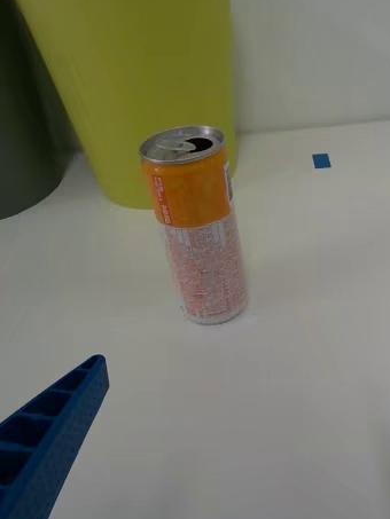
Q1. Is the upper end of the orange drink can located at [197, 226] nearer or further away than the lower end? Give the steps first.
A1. Ends: upper [174, 128]; lower [220, 322]
Axis, lower to upper (right, down, forward): (-0.20, -0.79, -0.58)
Result: Nearer.

